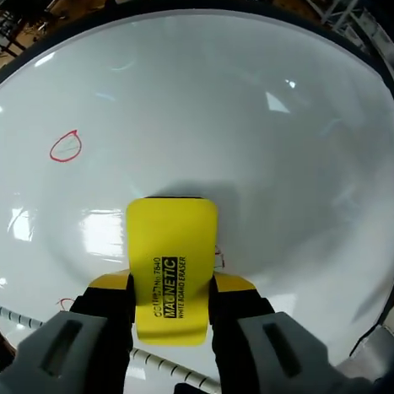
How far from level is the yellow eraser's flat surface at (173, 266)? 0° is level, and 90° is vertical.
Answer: 6 deg
